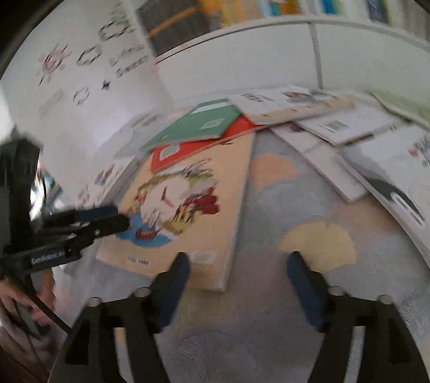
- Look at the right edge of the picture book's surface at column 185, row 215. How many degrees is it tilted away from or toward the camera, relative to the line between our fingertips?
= toward by 15 degrees
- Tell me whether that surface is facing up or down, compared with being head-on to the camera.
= up
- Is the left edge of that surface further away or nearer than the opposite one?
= further away
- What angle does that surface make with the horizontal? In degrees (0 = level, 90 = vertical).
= 1 degree
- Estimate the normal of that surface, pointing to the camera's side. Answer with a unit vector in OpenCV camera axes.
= (-0.35, -0.65, -0.68)
